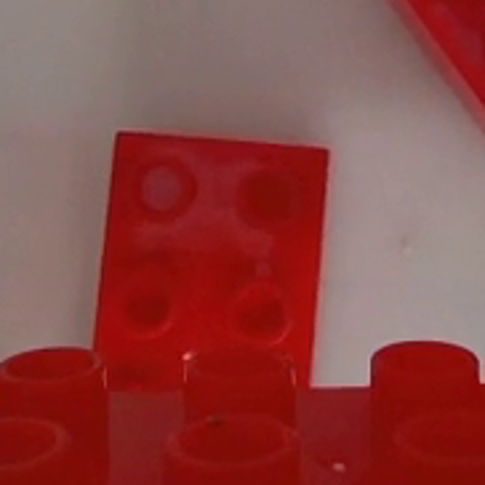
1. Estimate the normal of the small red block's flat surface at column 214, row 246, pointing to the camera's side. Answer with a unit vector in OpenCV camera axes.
[0.00, 0.02, -1.00]
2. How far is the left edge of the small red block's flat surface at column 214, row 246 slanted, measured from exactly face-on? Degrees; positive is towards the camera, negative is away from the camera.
-2
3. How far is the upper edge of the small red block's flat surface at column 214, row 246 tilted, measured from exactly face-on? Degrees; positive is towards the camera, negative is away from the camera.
1
